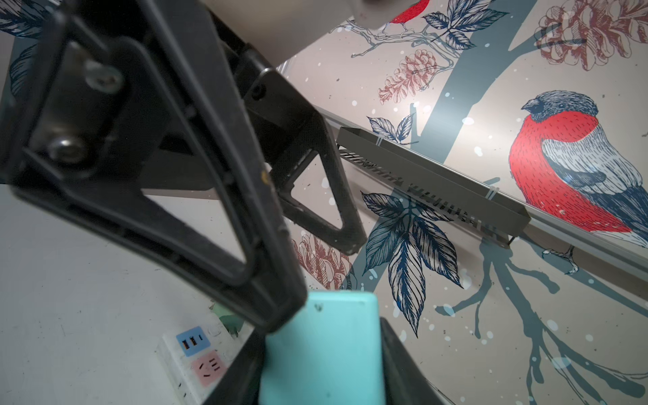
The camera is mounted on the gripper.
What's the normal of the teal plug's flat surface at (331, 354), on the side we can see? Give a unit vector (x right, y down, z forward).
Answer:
(-0.04, -0.38, -0.92)
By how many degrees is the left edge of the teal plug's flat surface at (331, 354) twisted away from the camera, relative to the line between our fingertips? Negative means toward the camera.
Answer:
3
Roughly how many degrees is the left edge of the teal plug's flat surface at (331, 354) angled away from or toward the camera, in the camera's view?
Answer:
1 degree away from the camera.
